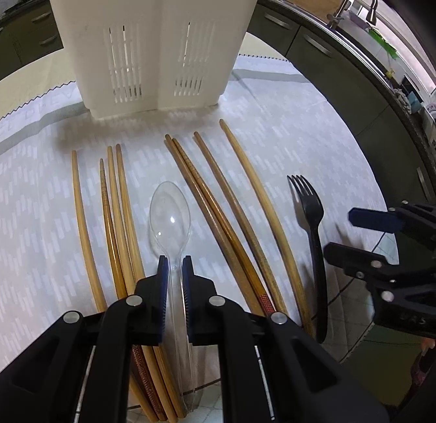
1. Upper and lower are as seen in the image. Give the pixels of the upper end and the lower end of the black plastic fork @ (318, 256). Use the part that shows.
(301, 171) and (319, 343)
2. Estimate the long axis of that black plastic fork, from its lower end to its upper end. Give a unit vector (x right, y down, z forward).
[-0.15, -0.96, 0.22]
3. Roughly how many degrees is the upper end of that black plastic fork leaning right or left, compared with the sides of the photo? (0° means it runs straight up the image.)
left by 6°
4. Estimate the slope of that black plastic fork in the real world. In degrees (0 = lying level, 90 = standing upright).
3°
